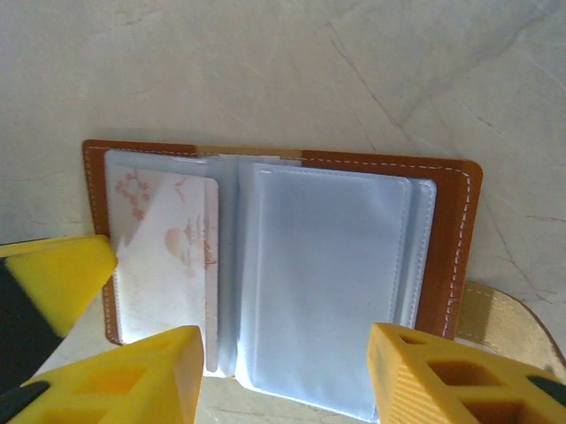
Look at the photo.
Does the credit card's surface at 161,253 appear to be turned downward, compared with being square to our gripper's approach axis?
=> No
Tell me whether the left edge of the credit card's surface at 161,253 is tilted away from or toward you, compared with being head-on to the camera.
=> Away from me
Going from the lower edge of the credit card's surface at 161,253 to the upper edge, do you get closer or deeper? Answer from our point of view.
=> Closer
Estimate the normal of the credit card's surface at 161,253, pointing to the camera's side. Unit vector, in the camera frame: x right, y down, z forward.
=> [-0.37, 0.20, -0.91]
